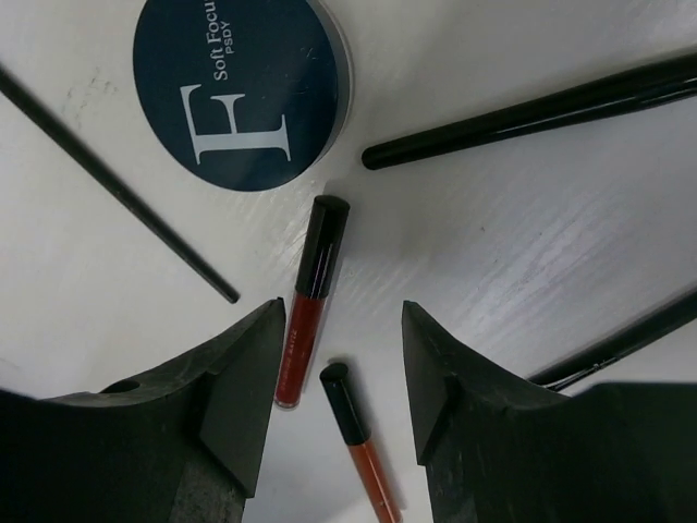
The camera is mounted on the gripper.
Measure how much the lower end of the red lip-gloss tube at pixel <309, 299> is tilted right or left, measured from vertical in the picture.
Left by 13 deg.

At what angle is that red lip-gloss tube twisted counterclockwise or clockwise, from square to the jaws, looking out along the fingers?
Clockwise by 15 deg.

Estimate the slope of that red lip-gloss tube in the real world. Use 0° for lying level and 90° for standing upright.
0 deg.

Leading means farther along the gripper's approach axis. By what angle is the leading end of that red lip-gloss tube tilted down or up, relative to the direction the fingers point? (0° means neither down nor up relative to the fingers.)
Up by 68 deg.

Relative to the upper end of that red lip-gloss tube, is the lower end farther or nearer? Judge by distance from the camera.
Farther.

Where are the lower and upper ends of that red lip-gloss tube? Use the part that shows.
<285, 408> and <333, 196>

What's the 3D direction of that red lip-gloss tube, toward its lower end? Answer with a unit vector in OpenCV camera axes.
x=-0.23, y=0.85, z=0.47

